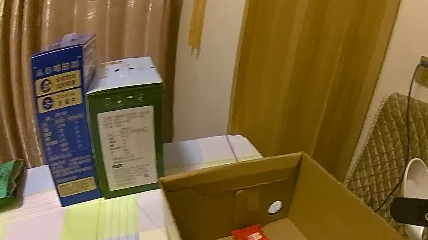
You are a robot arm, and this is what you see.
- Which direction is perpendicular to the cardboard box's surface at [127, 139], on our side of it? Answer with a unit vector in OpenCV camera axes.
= x=0.28, y=0.38, z=-0.88
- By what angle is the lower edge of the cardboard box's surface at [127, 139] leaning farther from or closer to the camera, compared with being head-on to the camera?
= 25 deg farther
